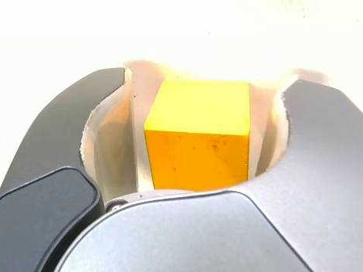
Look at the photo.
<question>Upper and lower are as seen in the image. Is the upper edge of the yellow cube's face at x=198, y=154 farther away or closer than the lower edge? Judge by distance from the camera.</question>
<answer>Closer</answer>
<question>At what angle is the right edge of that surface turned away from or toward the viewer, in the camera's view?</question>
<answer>9° toward the viewer</answer>
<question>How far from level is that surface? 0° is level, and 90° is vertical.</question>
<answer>3°</answer>
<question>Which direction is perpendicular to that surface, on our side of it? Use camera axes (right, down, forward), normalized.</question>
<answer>x=-0.17, y=0.57, z=-0.80</answer>
